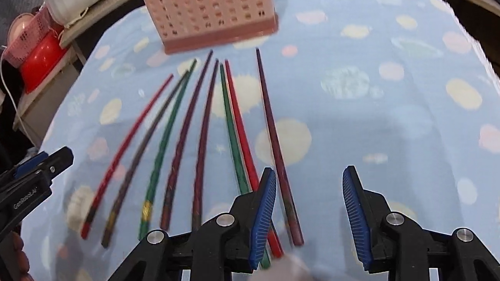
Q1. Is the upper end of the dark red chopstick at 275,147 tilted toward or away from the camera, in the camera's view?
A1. away from the camera

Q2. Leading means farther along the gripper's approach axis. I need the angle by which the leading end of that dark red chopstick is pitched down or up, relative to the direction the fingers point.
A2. up by 35 degrees

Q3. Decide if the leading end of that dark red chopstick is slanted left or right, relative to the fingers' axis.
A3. left

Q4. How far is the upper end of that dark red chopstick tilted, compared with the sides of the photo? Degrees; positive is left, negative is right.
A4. 12

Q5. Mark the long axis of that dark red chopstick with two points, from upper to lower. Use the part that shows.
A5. 256,48 and 299,246

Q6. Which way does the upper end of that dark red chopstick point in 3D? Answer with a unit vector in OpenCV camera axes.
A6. x=-0.11, y=-0.81, z=0.58

